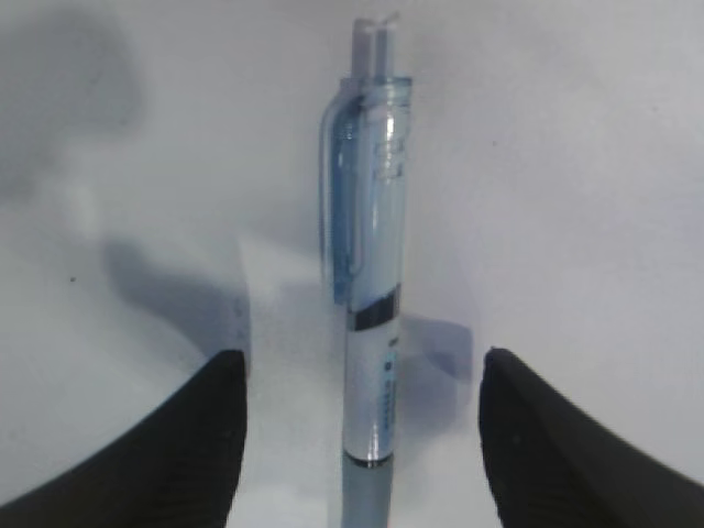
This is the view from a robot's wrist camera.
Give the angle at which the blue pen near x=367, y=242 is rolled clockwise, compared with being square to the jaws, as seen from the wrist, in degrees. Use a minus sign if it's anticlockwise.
-2
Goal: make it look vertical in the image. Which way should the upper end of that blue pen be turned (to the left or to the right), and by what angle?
Turn it 1 degree to the right
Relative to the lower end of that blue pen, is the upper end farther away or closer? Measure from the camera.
Closer
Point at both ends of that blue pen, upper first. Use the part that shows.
x=364, y=17 and x=371, y=467
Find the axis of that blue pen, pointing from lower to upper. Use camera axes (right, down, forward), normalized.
(-0.02, -0.97, -0.23)
